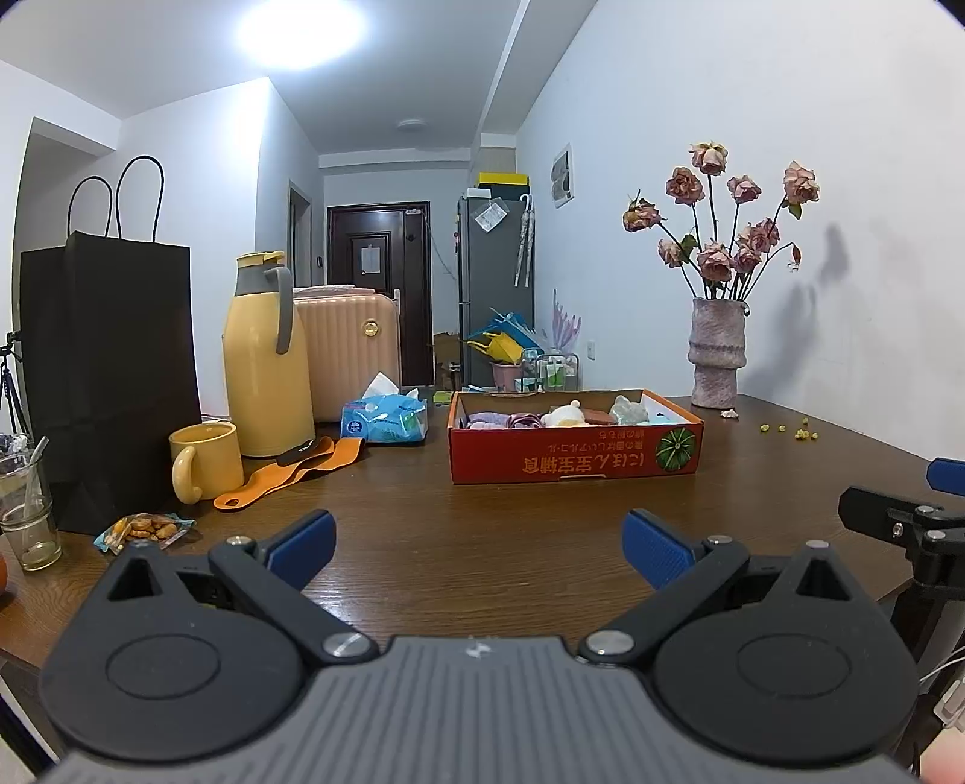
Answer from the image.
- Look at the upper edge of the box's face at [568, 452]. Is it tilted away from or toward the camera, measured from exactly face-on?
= toward
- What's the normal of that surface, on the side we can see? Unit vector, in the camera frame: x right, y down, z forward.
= x=0.03, y=0.23, z=-0.97
